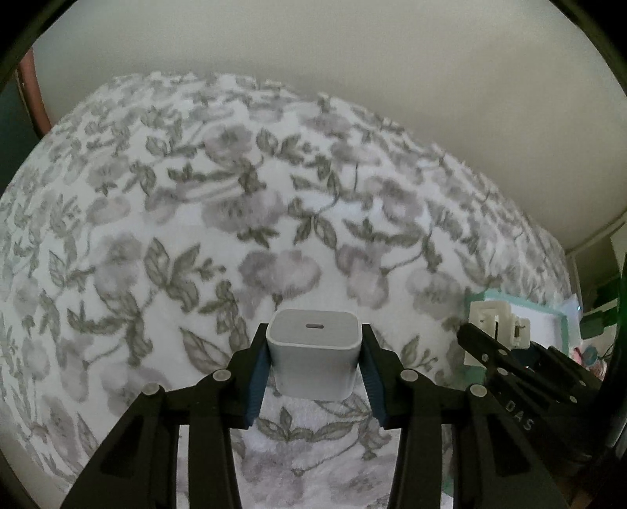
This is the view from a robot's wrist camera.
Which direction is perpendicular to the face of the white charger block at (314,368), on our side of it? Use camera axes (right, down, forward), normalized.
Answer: [-0.06, 0.40, -0.91]
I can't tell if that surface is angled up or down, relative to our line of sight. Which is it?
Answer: down
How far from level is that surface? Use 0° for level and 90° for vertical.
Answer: 51 degrees
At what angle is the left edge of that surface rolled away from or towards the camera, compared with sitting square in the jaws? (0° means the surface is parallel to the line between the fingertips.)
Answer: 4 degrees away from the camera
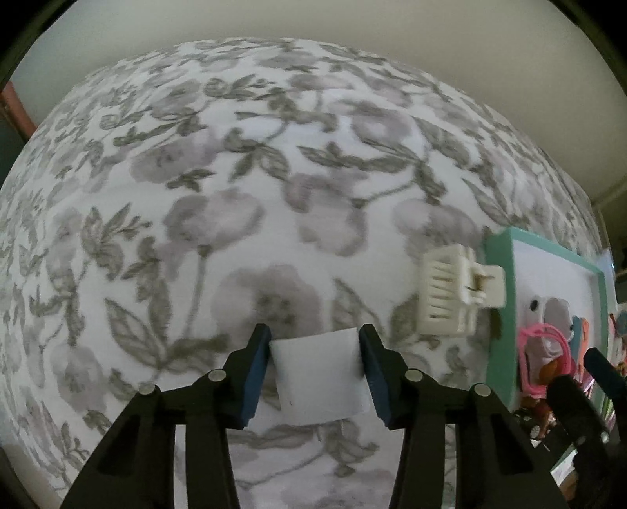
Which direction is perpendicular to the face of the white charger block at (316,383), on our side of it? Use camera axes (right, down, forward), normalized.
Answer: [-0.12, -0.15, -0.98]
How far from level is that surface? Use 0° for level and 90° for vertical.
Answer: 16 degrees
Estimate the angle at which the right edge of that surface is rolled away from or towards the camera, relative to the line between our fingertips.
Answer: 8 degrees towards the camera
